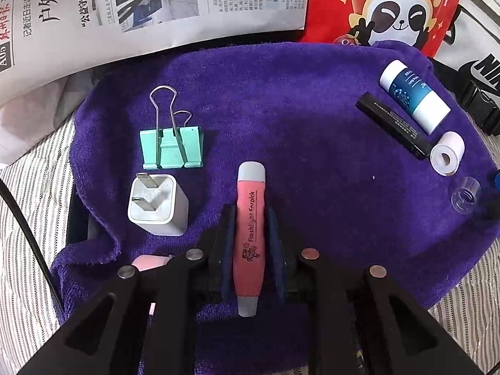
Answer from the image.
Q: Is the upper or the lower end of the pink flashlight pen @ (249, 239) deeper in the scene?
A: The upper end
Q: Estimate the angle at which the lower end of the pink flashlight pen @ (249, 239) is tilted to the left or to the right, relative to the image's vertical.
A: 2 degrees to the left
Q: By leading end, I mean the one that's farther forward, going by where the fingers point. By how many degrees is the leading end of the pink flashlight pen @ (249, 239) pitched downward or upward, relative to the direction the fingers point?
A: 44 degrees upward
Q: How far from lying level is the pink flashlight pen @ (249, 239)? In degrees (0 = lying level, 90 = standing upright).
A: 1 degree
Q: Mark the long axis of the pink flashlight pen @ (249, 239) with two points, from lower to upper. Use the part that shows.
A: (246, 317) and (252, 161)
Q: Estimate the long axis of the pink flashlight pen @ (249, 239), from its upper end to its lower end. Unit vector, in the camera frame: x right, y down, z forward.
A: (-0.04, 0.92, -0.38)
